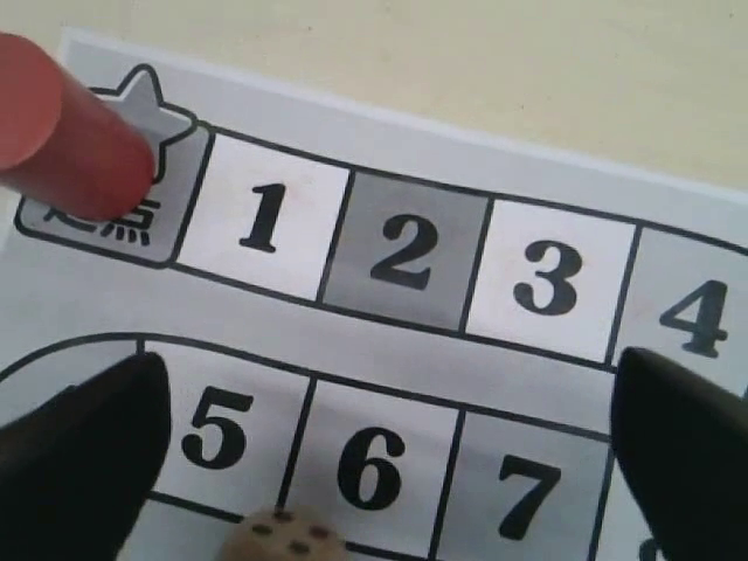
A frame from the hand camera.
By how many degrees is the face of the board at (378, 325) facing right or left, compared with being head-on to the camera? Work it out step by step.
Normal (right, down, forward): (0.00, -0.11, -0.99)
Result: Right by 1 deg.

